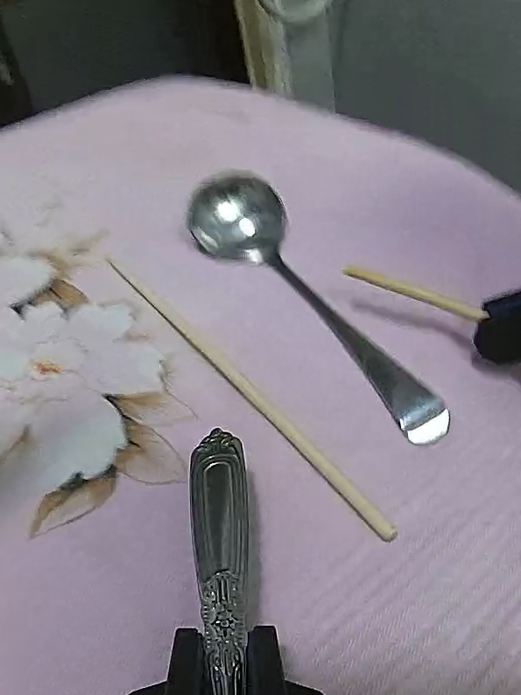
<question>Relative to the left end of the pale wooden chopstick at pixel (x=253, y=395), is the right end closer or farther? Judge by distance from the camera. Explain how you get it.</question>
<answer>Ends: right (x=392, y=539); left (x=108, y=259)
Axis, left to right (right, down, forward): x=0.59, y=0.52, z=-0.62
Result: Closer</answer>
